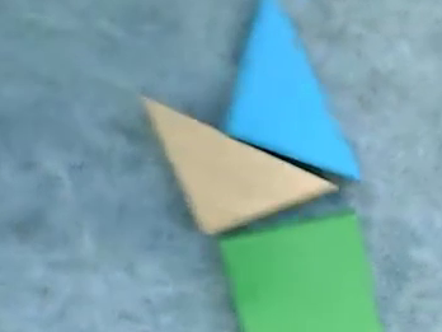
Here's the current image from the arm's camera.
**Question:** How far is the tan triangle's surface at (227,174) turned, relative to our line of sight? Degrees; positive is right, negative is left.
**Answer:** -8

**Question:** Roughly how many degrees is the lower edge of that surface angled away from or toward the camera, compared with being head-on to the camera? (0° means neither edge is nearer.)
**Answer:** away by 5°

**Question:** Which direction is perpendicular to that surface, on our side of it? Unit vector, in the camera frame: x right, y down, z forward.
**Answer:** [-0.15, 0.07, -0.99]

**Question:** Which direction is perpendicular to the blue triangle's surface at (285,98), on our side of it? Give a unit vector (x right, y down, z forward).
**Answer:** [-0.12, 0.05, -0.99]

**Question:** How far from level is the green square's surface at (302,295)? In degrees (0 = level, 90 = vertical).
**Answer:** 0°

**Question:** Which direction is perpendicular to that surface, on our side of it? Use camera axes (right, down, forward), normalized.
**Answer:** [-0.15, 0.06, -0.99]

